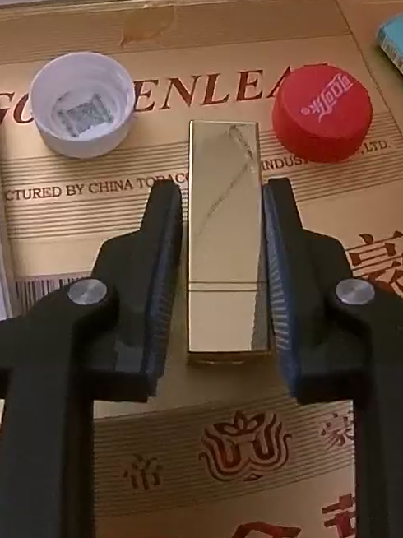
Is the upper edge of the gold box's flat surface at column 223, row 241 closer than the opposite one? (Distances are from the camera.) No.
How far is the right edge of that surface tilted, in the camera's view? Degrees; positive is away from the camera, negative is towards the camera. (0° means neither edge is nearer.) 3
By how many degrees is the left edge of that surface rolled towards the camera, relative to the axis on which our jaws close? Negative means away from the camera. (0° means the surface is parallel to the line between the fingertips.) 2
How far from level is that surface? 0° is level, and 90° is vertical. 4°.
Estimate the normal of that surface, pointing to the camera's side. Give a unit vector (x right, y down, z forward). (0.01, -0.29, -0.96)
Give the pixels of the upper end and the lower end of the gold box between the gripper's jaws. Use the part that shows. column 220, row 119 and column 231, row 360
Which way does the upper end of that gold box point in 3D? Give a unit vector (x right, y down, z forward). (-0.02, -0.96, 0.28)
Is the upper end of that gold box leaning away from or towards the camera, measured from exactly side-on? Away.
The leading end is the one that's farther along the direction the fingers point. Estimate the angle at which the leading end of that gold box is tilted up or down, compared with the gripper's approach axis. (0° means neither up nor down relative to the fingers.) Up by 35°.
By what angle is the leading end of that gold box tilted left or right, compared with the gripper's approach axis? Left by 3°.
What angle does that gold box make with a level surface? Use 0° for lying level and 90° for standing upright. 1°.
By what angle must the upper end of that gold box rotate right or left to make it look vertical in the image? Turn it right by 3°.
